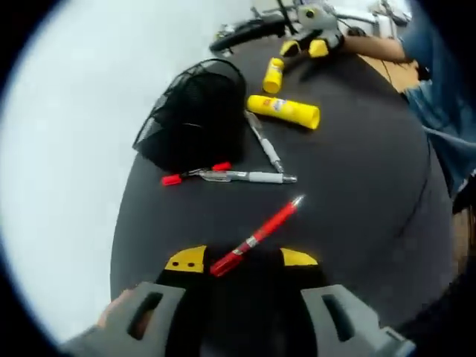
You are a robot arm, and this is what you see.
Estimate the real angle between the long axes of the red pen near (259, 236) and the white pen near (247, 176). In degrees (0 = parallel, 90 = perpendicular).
51 degrees

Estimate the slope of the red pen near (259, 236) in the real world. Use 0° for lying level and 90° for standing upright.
1 degree

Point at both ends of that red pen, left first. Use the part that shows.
(211, 273) and (303, 194)

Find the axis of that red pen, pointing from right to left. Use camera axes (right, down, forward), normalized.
(-0.72, 0.69, 0.04)

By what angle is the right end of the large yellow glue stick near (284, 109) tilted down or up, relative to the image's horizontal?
13 degrees down

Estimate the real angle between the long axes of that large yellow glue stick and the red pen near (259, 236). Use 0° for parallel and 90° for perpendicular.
77 degrees

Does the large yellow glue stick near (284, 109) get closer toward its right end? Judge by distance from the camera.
yes

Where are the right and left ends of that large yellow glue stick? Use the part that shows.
(319, 119) and (247, 102)

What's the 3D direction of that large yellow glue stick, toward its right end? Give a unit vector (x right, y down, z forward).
(0.68, 0.42, -0.60)

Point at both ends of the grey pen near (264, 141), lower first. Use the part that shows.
(281, 173) and (246, 110)

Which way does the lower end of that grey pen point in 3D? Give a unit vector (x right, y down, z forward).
(0.23, 0.78, -0.59)

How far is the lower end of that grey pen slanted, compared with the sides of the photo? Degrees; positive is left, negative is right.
-29

